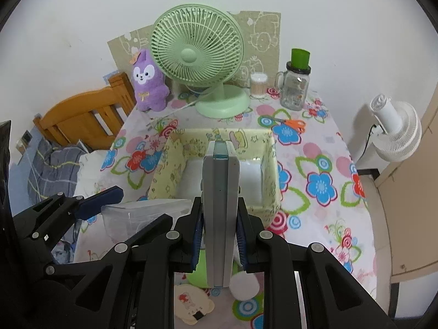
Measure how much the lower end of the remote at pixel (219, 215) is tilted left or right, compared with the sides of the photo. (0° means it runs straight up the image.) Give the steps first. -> Ends: lower (218, 288); upper (220, 140)
Result: 1 degree left
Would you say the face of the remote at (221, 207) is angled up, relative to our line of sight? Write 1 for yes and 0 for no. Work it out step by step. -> Normal (right, down, forward): [-0.02, 0.28, -0.96]
Result: 0
